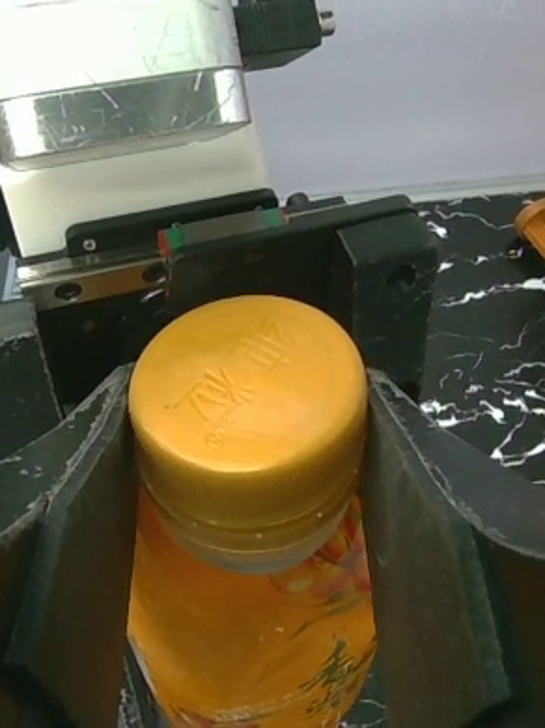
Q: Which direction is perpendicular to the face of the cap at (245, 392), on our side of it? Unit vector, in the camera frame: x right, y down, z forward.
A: (-0.05, -0.64, -0.77)
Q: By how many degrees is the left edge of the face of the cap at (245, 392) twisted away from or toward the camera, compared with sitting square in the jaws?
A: away from the camera by 3°
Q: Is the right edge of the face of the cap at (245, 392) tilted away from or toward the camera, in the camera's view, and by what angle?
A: toward the camera by 5°
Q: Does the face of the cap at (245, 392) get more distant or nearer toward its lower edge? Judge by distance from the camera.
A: nearer
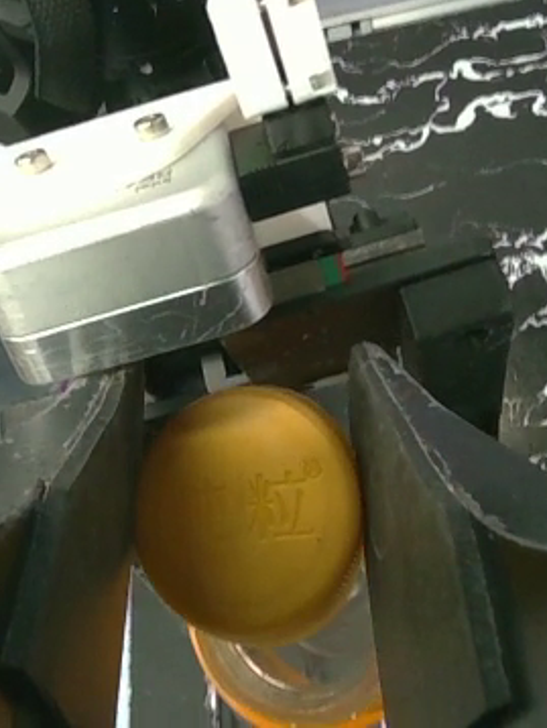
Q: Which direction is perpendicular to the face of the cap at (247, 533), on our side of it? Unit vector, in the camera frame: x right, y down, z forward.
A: (-0.08, -0.06, -0.99)
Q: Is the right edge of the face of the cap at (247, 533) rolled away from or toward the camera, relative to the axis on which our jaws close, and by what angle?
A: toward the camera by 5°
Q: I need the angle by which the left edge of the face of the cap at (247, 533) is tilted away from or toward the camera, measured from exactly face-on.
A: away from the camera by 7°
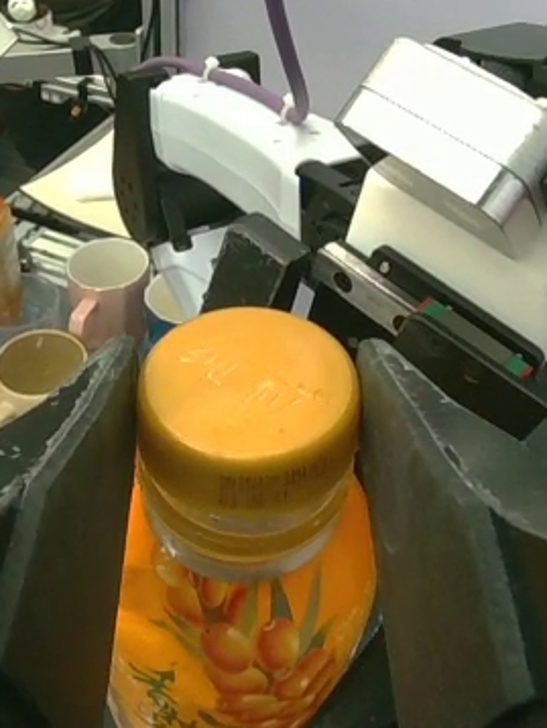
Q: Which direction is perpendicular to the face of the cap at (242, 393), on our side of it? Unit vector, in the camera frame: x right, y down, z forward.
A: (0.00, -0.70, -0.71)
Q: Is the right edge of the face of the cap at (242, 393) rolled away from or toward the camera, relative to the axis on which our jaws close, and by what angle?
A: 0°
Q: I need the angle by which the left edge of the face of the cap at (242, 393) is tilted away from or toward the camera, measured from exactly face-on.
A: away from the camera by 2°
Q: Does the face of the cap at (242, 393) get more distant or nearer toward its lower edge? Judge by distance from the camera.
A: nearer
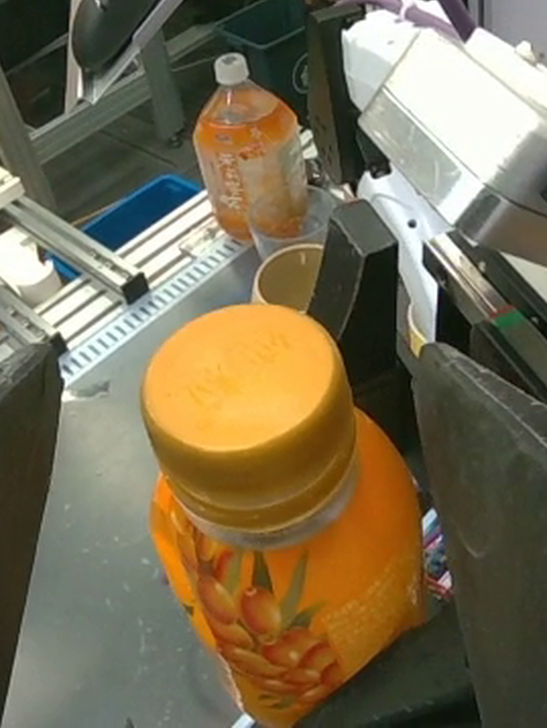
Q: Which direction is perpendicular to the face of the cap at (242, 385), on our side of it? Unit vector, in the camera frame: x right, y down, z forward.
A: (-0.17, -0.58, -0.80)
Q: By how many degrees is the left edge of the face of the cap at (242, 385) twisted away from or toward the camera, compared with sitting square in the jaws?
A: away from the camera by 11°
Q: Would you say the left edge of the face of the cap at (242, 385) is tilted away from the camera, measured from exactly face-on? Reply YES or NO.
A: YES
